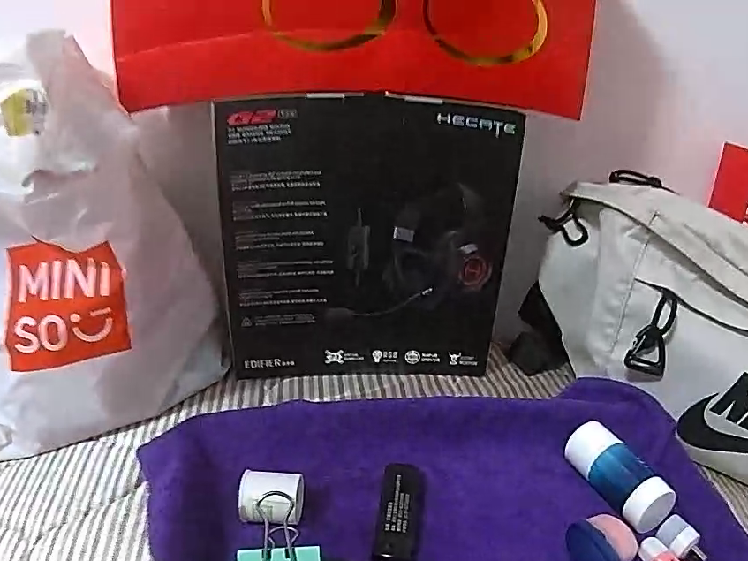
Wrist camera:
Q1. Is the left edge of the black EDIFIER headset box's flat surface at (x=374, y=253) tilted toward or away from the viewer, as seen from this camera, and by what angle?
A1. Toward by 7°.

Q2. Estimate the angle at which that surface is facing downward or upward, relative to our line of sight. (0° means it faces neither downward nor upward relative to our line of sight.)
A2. Down by 16°.

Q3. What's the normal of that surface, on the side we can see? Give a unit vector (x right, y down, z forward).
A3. x=0.11, y=0.33, z=-0.94

